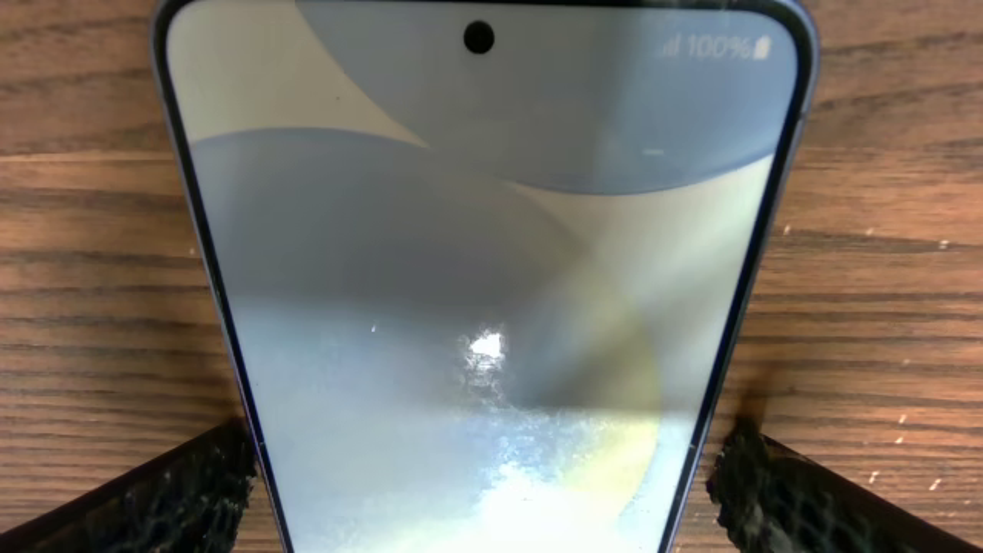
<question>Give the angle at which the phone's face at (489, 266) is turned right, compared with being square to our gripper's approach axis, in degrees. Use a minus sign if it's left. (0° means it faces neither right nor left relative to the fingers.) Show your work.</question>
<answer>Normal (right, down, forward): [-0.01, 0.46, -0.89]
Fingers: [0.01, -0.44, 0.90]
Result: 0</answer>
